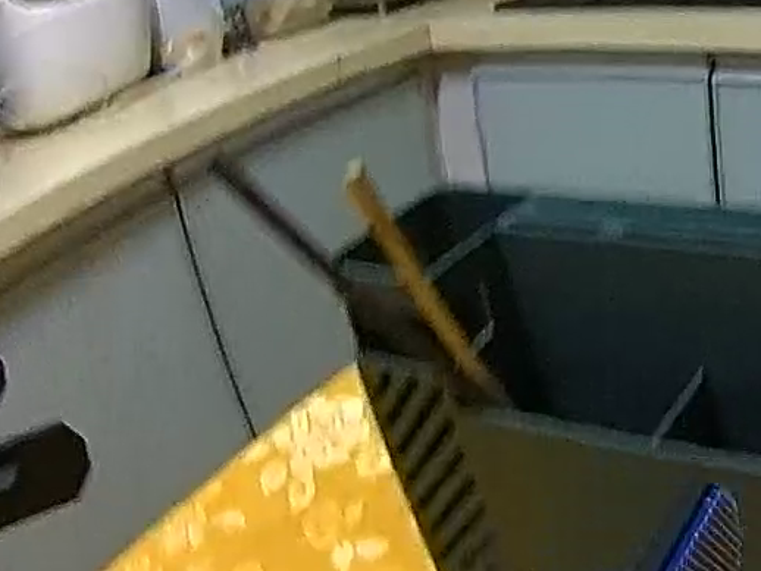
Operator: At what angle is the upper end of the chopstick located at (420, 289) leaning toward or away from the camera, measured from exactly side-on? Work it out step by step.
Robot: Ends: upper (347, 164); lower (501, 410)
Axis, lower to upper (right, down, forward): x=-0.51, y=-0.73, z=-0.46
Result: toward by 30°
